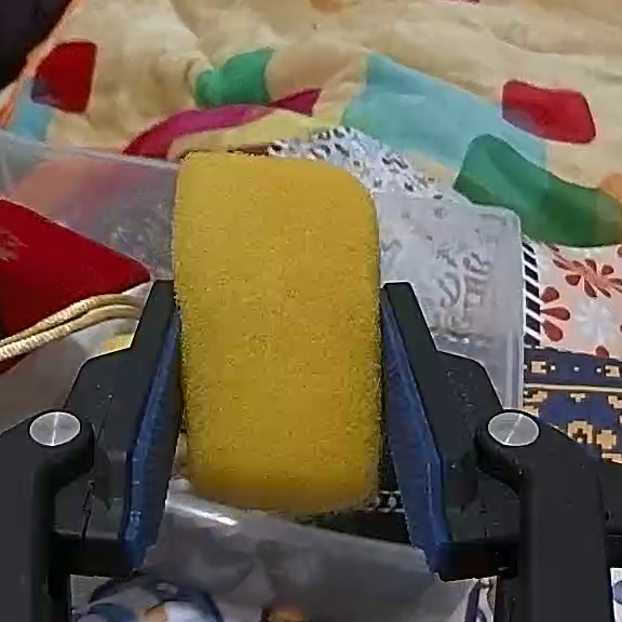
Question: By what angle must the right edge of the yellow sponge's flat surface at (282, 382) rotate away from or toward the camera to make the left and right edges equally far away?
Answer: turn it toward the camera by 3 degrees

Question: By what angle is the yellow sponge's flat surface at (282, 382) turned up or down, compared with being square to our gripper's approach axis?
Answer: up by 31 degrees

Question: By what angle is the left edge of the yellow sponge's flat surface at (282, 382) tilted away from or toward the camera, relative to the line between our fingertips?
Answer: toward by 2 degrees

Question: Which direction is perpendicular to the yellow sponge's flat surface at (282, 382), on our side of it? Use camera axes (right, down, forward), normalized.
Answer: (0.09, -0.03, -0.99)

